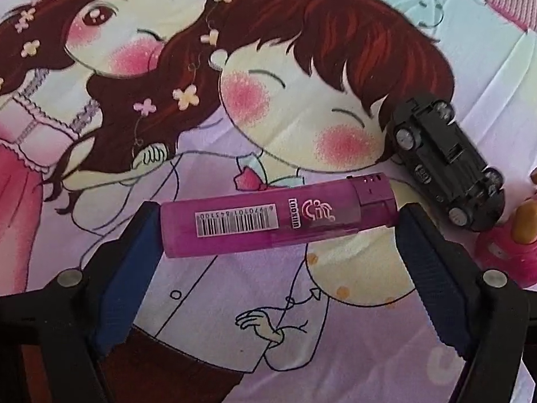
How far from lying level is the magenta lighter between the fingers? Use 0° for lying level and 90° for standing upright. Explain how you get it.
Ends: left (x=161, y=234); right (x=395, y=197)
Axis, right to left (right, down, forward): x=-0.98, y=0.15, z=-0.10
Up: x=0.10, y=-0.31, z=-0.94
Result: 3°
